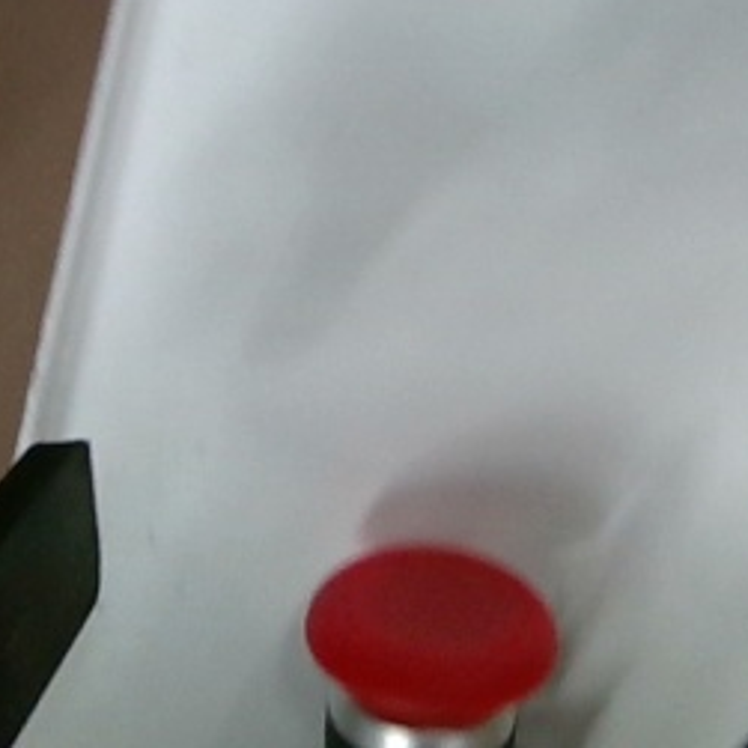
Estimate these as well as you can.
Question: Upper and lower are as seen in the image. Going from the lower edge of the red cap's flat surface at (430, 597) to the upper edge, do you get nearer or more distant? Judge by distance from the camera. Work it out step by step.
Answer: Normal (right, down, forward): [0.11, -0.60, -0.79]
Result: More distant

